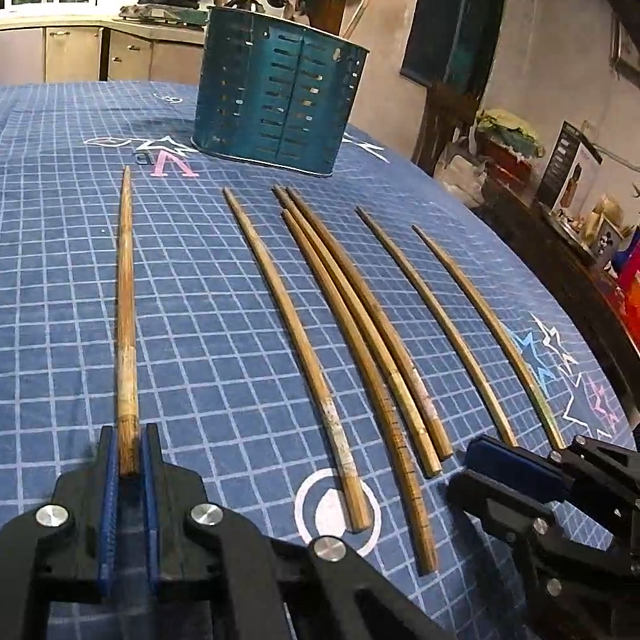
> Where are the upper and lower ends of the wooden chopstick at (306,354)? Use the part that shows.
(225,187) and (363,529)
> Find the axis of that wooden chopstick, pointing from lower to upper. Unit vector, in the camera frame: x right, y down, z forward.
(-0.35, -0.70, 0.63)
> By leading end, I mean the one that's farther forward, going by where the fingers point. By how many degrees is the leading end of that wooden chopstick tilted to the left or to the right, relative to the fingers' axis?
2° to the left
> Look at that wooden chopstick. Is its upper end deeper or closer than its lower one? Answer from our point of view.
Deeper
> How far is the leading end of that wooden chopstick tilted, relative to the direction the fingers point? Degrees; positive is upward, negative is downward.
32
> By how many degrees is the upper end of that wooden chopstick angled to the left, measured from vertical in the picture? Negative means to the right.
22
